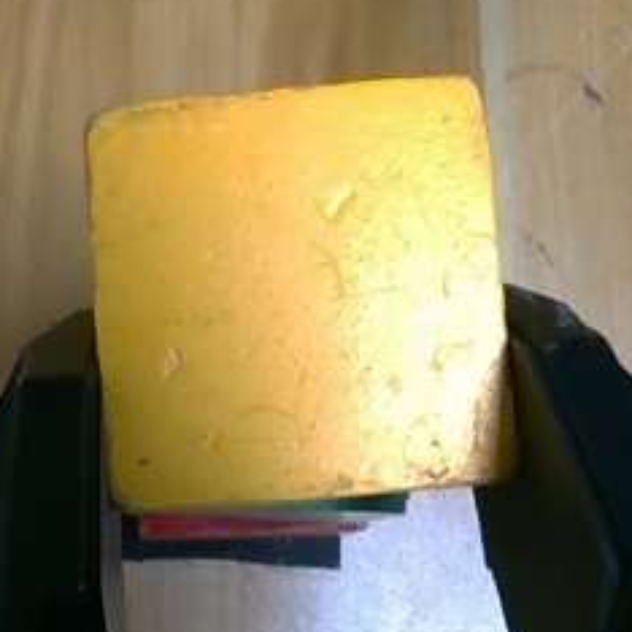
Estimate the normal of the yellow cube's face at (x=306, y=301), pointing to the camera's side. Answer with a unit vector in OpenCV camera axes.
x=0.12, y=-0.12, z=-0.99

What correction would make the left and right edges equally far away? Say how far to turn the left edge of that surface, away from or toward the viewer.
Turn it 7° away from the viewer

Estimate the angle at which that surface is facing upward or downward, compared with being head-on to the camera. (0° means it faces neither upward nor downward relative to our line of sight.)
8° upward

